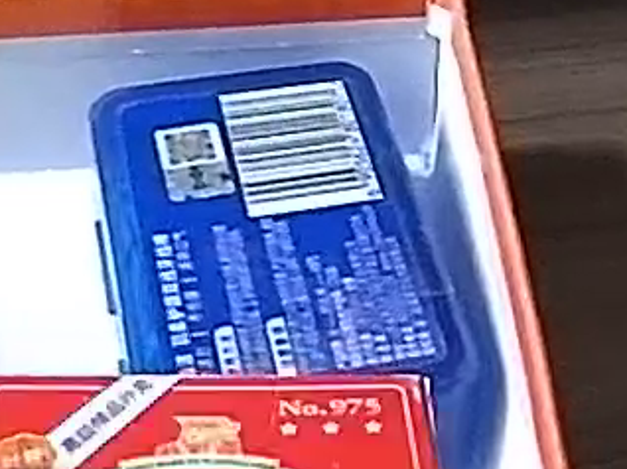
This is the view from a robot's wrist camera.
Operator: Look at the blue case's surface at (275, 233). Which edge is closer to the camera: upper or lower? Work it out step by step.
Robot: Normal (right, down, forward): x=-0.02, y=-0.69, z=-0.72
Result: lower
